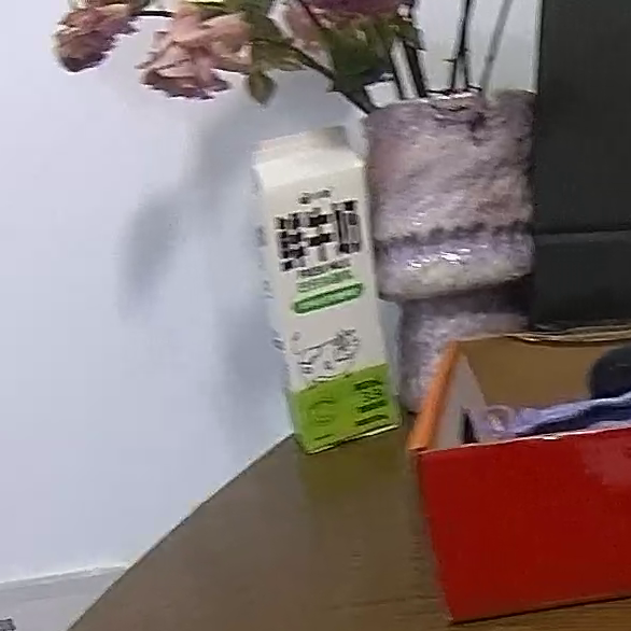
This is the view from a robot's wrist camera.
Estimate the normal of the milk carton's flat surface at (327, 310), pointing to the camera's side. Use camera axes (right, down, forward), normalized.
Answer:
(0.16, 0.05, -0.99)
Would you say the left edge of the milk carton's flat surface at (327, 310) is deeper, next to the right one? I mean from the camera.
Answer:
nope
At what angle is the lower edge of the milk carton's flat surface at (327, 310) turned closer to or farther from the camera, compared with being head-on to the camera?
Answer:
farther by 3°
